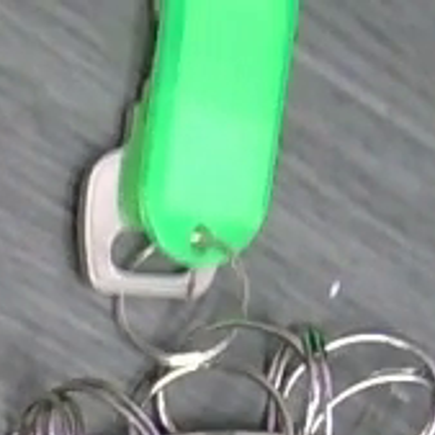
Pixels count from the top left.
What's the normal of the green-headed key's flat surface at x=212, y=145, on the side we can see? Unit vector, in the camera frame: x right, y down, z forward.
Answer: x=0.58, y=-0.07, z=-0.81
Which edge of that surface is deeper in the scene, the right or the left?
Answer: The right edge
